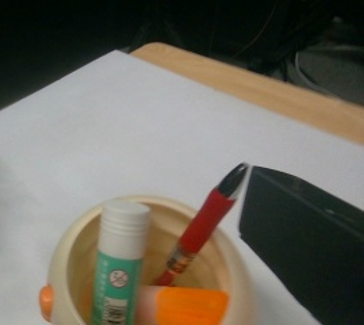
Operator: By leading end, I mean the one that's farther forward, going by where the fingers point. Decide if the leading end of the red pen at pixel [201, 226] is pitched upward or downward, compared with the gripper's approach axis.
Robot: downward
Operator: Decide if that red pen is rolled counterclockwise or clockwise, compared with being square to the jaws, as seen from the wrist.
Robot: clockwise
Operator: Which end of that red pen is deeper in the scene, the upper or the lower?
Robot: the lower end
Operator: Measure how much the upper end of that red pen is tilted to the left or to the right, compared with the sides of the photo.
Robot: 34° to the right
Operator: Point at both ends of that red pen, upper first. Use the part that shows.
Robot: [244, 163] and [159, 288]
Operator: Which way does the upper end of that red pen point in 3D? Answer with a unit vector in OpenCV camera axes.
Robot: [0.41, -0.81, -0.41]
